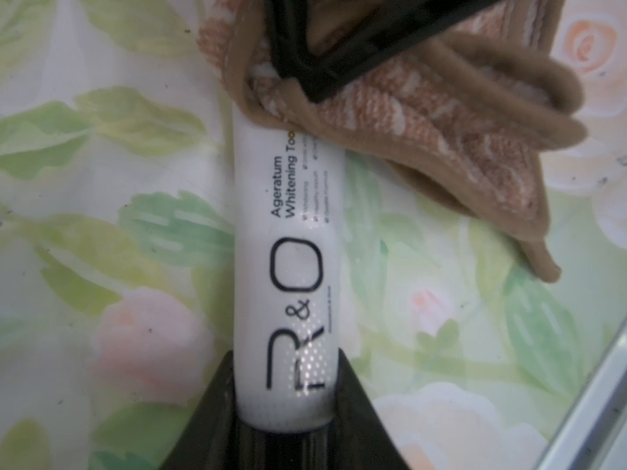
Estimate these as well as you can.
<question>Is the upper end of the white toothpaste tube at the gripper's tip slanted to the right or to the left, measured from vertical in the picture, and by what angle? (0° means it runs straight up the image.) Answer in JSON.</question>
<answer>{"direction": "right", "degrees": 1}</answer>
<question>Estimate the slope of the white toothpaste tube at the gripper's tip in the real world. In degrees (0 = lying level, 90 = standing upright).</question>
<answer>10 degrees</answer>
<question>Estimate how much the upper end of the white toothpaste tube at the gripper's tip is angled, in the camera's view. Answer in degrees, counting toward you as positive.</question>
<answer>-10</answer>
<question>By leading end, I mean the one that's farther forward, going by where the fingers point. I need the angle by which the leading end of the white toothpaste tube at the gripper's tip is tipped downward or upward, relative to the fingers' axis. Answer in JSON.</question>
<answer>{"direction": "up", "degrees": 45}</answer>
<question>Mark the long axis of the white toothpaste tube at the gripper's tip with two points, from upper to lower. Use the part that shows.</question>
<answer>(x=295, y=109) and (x=288, y=433)</answer>
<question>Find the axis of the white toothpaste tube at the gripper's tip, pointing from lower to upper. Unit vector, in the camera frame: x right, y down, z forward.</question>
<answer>(0.00, -0.98, 0.21)</answer>
